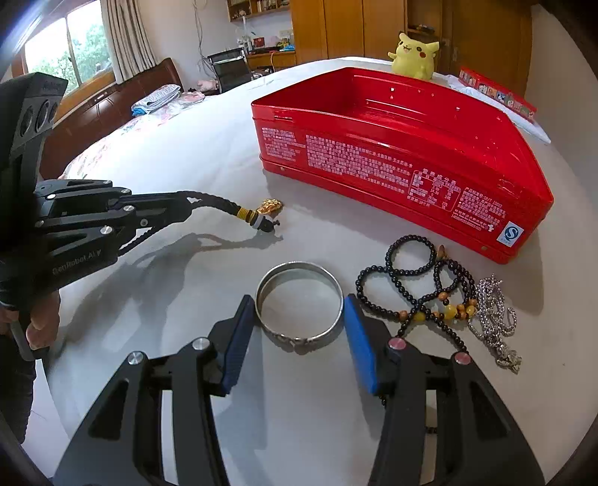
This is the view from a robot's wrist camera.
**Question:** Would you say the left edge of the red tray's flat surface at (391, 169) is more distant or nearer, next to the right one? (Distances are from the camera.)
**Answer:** More distant.

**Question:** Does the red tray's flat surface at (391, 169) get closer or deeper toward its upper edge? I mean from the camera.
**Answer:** Closer.

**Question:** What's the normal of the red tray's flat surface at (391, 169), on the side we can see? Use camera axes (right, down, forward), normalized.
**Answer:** x=-0.54, y=0.68, z=-0.50

